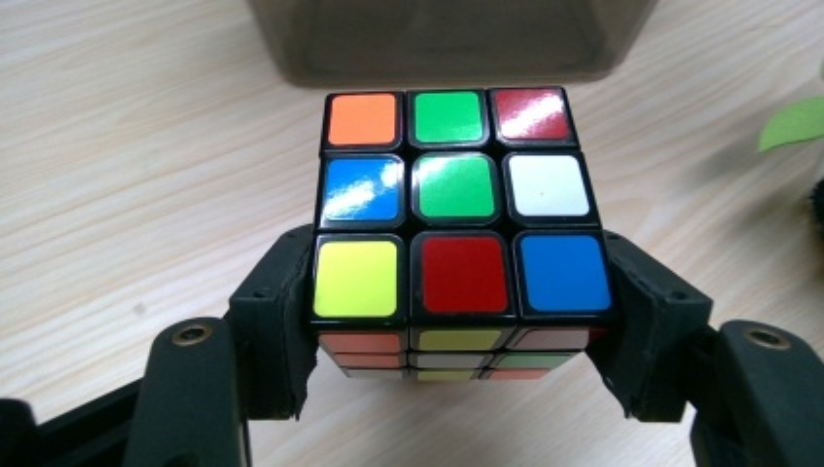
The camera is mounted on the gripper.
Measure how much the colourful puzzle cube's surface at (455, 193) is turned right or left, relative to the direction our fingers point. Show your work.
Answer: Normal (right, down, forward): x=-0.04, y=-0.46, z=-0.89
Fingers: x=0.00, y=-0.30, z=0.95
Result: 3° left
